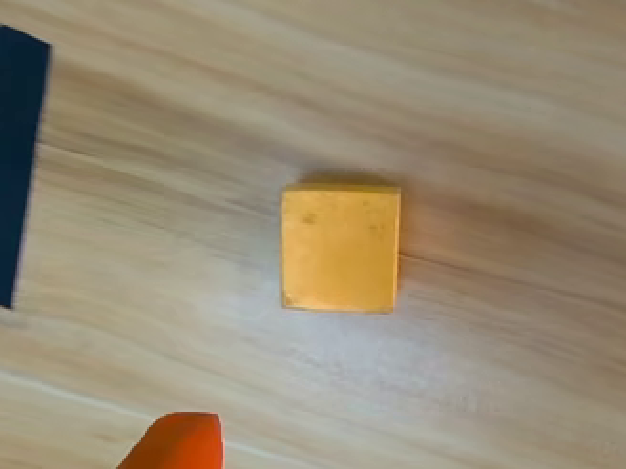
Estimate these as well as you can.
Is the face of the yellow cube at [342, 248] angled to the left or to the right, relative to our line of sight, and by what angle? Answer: 5° left.
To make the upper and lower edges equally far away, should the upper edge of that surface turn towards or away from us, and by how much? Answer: Turn it 7° away from us.
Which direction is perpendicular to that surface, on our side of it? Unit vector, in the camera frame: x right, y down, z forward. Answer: (-0.13, 0.10, -0.99)
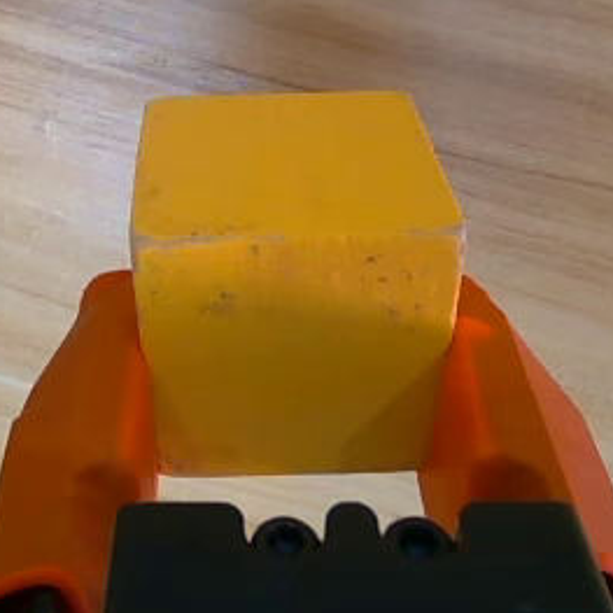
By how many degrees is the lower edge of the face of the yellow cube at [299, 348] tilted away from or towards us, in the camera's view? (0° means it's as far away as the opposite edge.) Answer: 38° away.
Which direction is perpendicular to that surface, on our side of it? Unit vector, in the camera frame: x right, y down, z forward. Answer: (0.07, 0.58, -0.81)
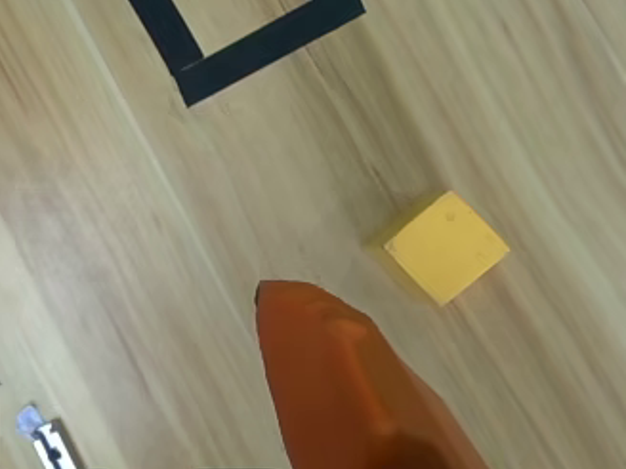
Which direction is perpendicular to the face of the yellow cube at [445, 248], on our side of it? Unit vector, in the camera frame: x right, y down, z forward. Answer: (0.17, -0.03, -0.99)
